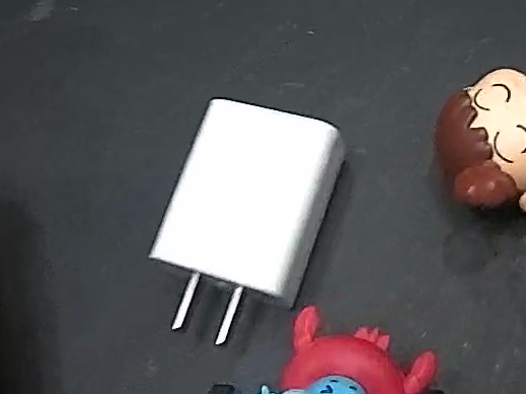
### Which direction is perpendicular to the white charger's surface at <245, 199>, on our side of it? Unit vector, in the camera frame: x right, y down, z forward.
[-0.23, -0.35, -0.91]

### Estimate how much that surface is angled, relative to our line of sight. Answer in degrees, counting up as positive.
21

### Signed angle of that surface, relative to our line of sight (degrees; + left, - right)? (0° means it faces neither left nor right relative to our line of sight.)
16

